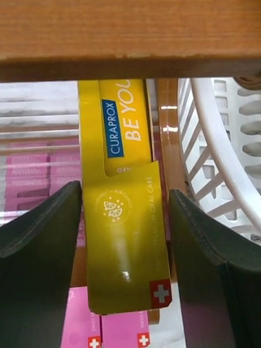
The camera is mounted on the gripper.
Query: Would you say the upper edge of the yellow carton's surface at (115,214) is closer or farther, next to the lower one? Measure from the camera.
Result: farther
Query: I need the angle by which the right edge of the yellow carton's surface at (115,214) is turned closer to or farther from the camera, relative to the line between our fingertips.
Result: farther by 2 deg
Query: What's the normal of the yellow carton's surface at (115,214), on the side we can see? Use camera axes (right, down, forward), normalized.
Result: x=0.02, y=-0.28, z=-0.96
